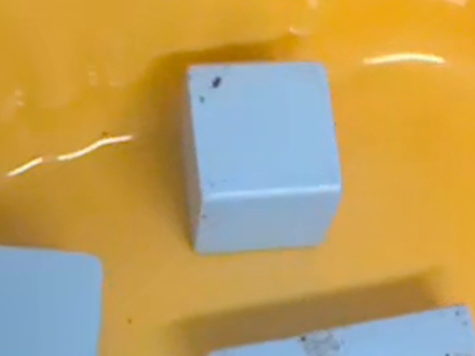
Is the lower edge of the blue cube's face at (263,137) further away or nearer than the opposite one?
nearer

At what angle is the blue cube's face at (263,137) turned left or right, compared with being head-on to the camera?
right by 7°

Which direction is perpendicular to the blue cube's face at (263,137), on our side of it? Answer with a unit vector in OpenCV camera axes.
x=0.09, y=-0.35, z=-0.93

